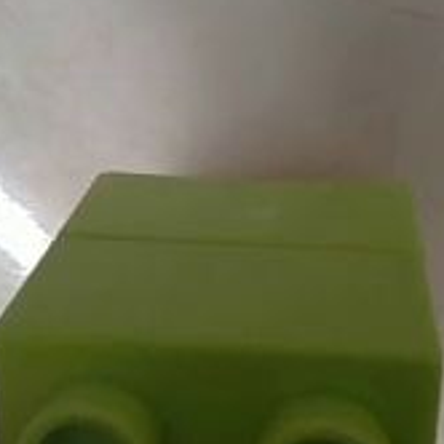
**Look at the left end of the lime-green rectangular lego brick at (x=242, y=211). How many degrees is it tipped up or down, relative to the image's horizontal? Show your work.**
Ends: left (x=64, y=204); right (x=422, y=218)
Result: Up by 2 deg

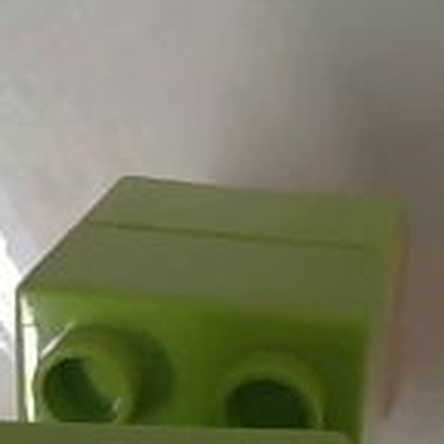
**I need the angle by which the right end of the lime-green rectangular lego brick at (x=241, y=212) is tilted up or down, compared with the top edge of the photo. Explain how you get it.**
Ends: right (x=401, y=230); left (x=87, y=196)
Result: Down by 6 deg

